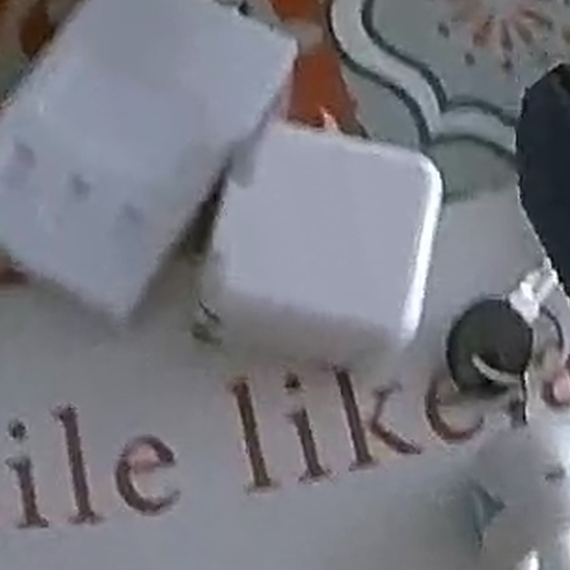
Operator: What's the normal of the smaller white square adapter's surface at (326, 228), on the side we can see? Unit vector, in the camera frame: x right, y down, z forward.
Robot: x=0.13, y=-0.25, z=-0.96
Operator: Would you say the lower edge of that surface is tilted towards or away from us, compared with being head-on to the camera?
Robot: towards
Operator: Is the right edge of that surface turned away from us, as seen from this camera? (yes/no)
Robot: yes
